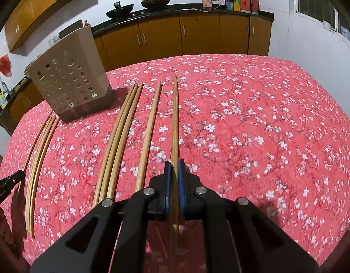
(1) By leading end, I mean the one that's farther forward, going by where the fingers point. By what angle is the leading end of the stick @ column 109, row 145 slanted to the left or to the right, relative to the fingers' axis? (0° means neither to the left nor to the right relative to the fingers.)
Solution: To the right by 1°.
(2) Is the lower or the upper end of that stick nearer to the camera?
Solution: The lower end.
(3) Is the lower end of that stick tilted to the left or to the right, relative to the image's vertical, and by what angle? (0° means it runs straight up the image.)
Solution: To the left by 17°.
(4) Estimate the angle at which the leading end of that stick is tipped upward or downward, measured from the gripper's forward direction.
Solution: Upward by 36°.
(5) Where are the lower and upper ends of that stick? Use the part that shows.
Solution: column 94, row 208 and column 133, row 84
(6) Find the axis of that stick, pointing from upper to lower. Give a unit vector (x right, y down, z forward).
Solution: [-0.01, 0.80, -0.60]
